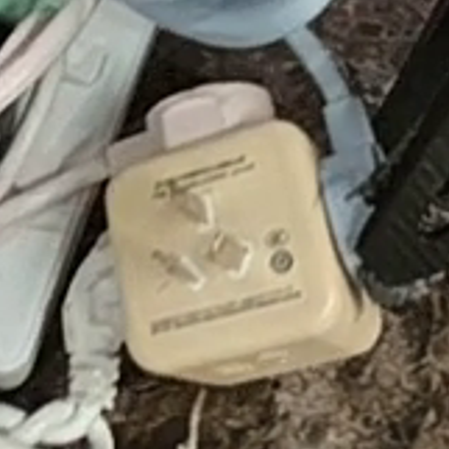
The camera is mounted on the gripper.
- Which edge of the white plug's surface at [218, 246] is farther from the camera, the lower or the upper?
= upper
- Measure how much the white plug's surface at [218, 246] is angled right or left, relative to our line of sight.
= left by 17°
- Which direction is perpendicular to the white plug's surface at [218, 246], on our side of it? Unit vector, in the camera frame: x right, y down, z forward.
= [-0.29, -0.19, -0.94]
